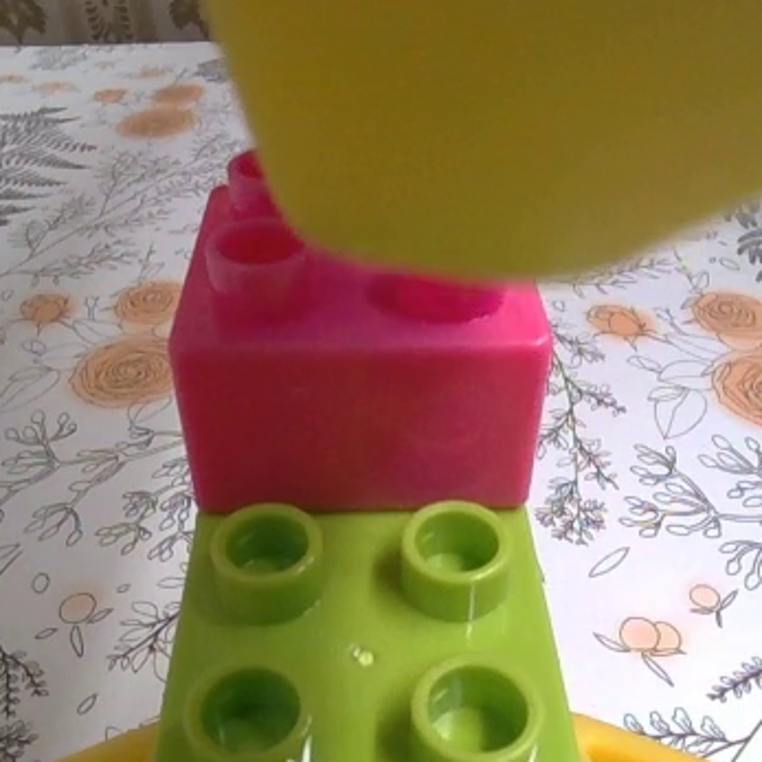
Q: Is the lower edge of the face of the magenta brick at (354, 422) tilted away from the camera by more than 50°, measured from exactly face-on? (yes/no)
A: no
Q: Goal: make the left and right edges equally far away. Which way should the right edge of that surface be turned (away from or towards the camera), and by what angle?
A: 0°
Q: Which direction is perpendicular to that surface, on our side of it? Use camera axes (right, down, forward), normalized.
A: x=0.03, y=0.55, z=-0.83
